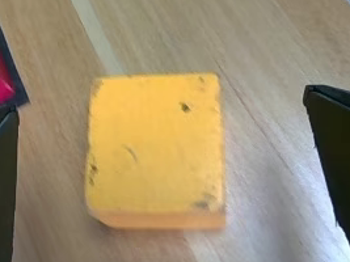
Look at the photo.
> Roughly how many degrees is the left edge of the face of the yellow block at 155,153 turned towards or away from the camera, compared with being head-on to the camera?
7° away
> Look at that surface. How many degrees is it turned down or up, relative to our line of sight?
16° up
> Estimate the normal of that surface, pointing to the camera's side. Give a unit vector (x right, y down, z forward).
(-0.09, -0.31, -0.95)
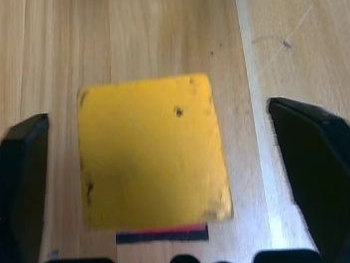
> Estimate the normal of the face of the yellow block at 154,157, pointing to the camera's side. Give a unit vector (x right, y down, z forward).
(0.02, -0.26, -0.97)
